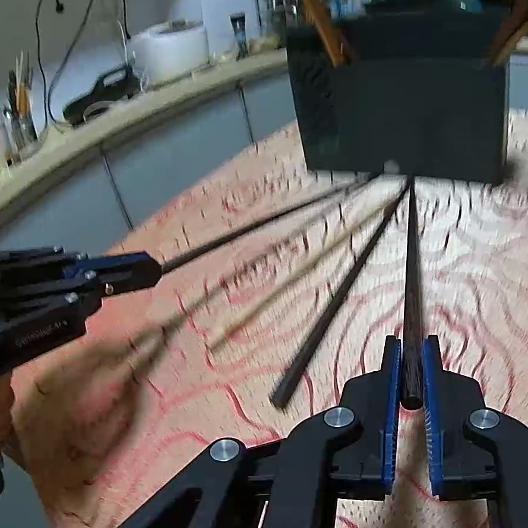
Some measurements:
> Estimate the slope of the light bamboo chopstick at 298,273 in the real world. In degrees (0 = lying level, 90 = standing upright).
0 degrees
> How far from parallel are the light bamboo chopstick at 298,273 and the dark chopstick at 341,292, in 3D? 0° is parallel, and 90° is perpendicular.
17 degrees
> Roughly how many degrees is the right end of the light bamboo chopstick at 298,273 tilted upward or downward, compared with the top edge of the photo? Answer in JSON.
{"direction": "up", "degrees": 39}
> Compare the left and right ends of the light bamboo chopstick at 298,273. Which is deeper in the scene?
The right end
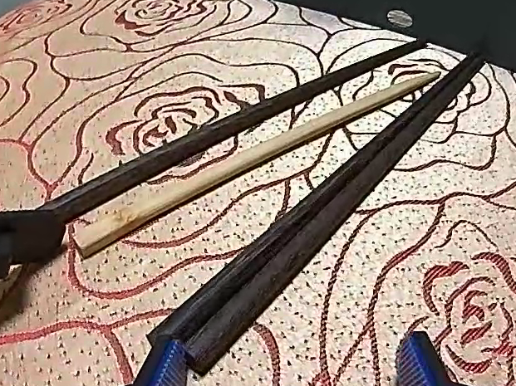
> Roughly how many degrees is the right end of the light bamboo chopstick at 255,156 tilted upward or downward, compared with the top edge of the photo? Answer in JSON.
{"direction": "up", "degrees": 25}
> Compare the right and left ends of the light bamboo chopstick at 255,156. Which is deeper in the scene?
The right end
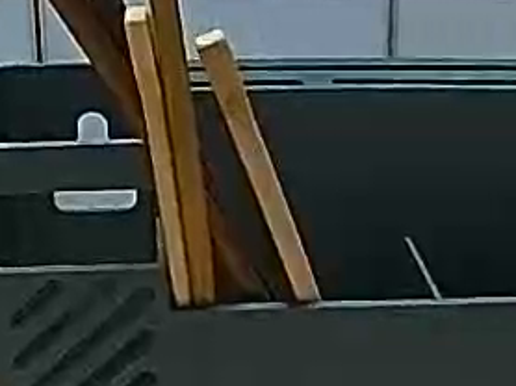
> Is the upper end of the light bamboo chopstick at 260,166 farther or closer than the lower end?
Closer
